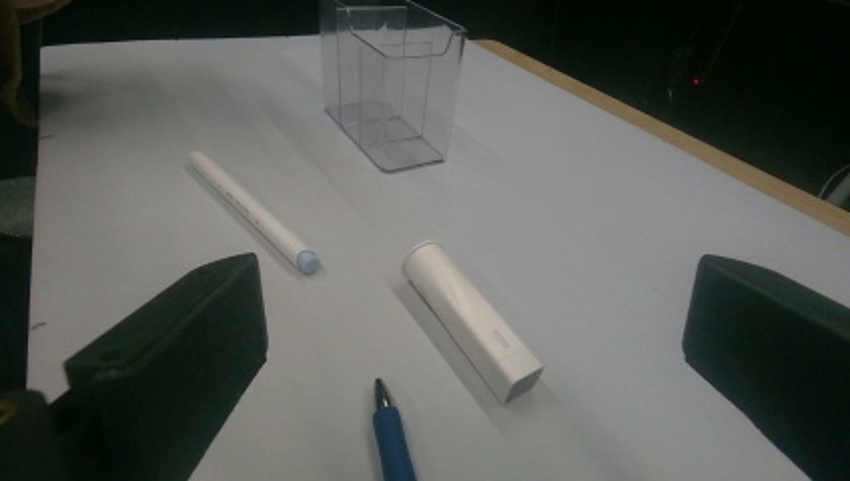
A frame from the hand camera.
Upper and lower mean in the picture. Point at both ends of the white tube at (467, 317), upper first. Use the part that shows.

(413, 249) and (525, 391)

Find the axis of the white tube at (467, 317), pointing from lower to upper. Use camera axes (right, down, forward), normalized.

(-0.52, -0.63, 0.57)

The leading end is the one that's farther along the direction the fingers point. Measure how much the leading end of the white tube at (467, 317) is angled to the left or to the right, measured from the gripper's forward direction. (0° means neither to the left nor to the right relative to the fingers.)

35 degrees to the left

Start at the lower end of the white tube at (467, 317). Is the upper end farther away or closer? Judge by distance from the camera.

farther away

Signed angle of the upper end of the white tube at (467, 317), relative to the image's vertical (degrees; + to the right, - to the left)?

-38

